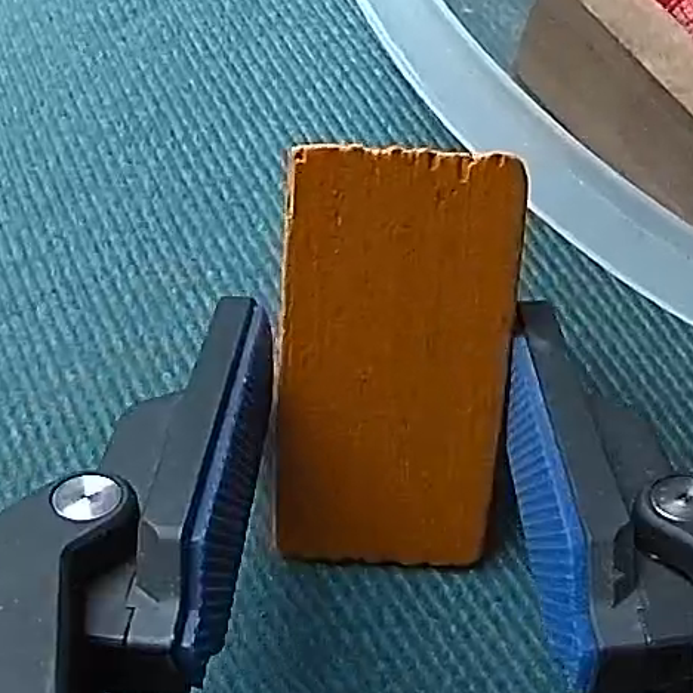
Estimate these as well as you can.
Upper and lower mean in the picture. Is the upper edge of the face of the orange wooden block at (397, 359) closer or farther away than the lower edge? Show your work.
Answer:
Normal (right, down, forward): x=-0.02, y=0.34, z=-0.94
Result: closer
